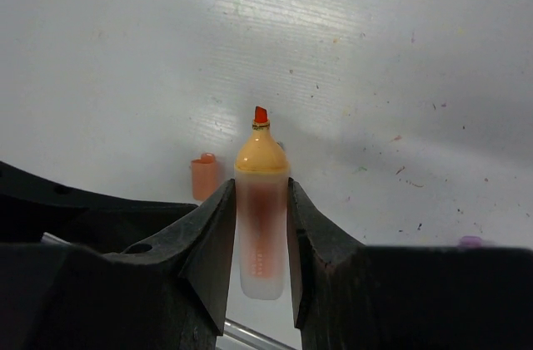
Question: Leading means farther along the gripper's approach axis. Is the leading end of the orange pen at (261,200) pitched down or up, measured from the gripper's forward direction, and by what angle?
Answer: 63° up

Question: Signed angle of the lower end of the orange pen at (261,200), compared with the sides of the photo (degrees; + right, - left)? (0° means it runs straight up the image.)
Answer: 2

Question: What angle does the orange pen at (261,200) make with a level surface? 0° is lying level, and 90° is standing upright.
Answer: 9°

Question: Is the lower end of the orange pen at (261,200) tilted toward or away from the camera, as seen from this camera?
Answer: away

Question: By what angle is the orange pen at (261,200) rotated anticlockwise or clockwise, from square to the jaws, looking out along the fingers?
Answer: 1° anticlockwise

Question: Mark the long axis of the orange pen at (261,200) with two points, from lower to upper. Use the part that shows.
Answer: (264,300) and (258,107)

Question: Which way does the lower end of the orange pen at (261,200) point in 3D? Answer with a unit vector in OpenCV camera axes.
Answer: [0.02, 0.89, 0.46]

